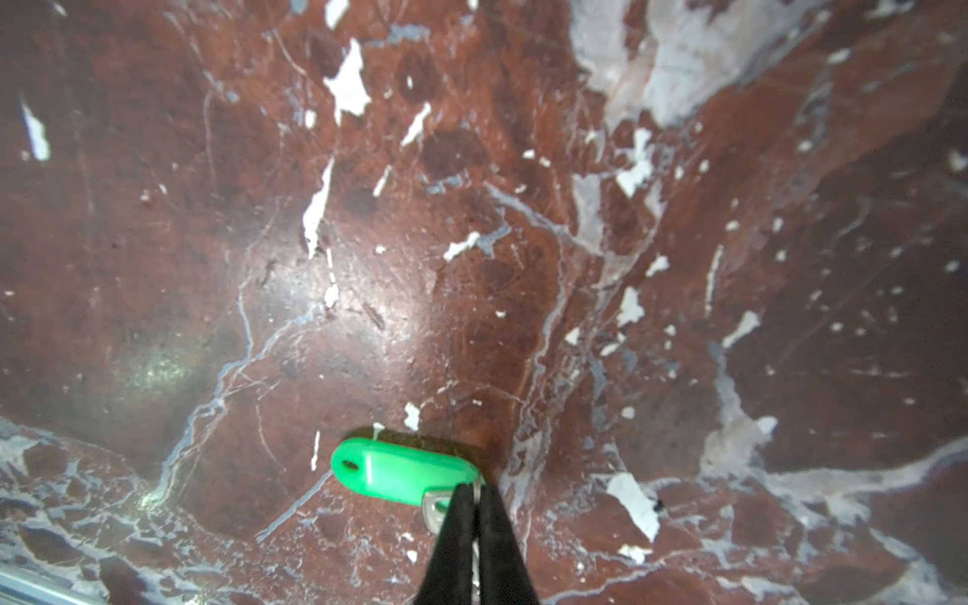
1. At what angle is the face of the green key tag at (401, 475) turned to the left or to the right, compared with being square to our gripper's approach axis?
10 degrees left
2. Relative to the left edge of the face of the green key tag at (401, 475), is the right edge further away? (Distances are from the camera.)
no
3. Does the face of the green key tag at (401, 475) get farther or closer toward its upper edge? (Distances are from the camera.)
closer
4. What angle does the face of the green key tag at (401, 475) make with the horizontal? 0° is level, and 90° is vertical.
5 degrees
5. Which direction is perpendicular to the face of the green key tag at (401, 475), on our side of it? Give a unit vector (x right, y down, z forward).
(-0.12, 0.28, -0.95)
